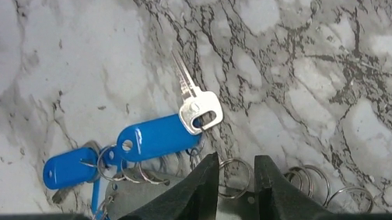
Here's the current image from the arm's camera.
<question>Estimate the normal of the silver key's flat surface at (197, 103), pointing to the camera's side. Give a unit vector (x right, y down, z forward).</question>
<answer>[-0.32, -0.18, -0.93]</answer>
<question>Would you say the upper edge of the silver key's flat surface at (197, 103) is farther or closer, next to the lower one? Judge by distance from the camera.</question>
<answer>farther</answer>
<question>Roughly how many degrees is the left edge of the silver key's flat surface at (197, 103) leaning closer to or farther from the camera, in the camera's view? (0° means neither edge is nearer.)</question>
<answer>19° farther</answer>
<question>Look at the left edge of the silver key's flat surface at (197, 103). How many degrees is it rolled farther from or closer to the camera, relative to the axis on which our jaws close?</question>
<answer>9° farther</answer>
